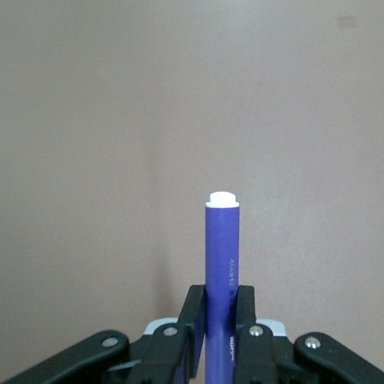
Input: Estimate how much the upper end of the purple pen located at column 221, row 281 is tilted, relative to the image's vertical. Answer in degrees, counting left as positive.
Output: 0
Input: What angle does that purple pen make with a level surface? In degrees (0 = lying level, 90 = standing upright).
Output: 16°.
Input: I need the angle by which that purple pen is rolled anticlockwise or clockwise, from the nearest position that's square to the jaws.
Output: 1° clockwise.
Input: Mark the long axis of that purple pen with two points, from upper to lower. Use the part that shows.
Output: column 221, row 191 and column 221, row 383
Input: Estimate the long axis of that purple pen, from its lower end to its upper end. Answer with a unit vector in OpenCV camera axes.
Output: [0.00, -1.00, -0.03]
